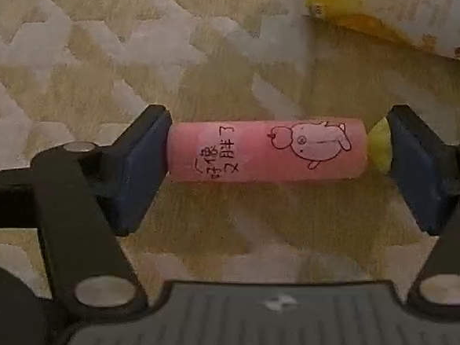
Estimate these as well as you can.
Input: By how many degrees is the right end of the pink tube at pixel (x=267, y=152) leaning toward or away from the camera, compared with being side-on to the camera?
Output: 1° toward.
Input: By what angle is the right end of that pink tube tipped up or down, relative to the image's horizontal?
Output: 0°.
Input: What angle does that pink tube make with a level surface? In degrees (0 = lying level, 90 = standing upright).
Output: 1°.
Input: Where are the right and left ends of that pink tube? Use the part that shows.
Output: (x=366, y=150) and (x=167, y=150)
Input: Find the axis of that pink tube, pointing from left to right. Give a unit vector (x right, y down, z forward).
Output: x=1.00, y=0.01, z=-0.07
